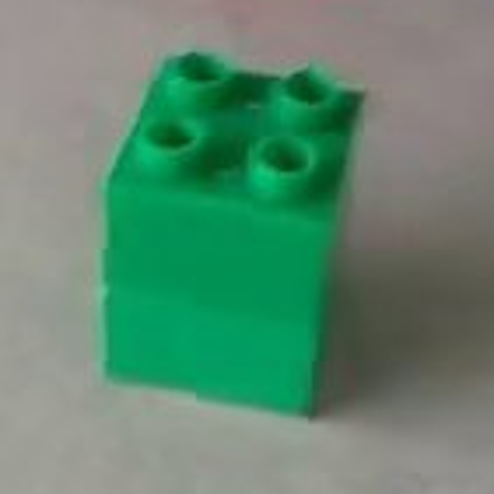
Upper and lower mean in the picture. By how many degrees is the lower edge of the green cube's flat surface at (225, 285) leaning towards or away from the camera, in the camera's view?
Away from the camera by 35°
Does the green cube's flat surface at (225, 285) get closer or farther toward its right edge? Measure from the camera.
Closer
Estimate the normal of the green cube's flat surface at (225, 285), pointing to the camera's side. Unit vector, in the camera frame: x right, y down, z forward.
x=-0.18, y=0.53, z=-0.83
